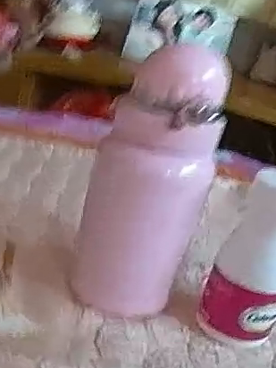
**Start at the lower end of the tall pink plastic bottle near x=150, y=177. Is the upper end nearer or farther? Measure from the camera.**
nearer

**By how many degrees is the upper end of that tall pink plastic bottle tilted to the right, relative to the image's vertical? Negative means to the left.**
19

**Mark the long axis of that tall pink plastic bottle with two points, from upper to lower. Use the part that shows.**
x=200, y=46 and x=109, y=314

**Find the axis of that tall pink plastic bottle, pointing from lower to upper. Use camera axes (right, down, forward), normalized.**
(0.26, -0.91, -0.32)

